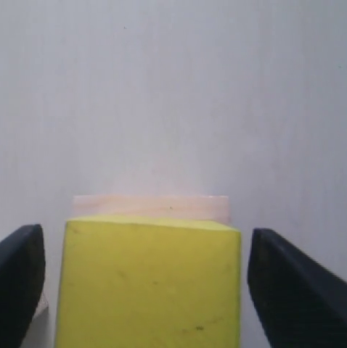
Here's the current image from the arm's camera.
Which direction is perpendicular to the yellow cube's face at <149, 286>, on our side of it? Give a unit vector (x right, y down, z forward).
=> (0.03, -0.12, -0.99)
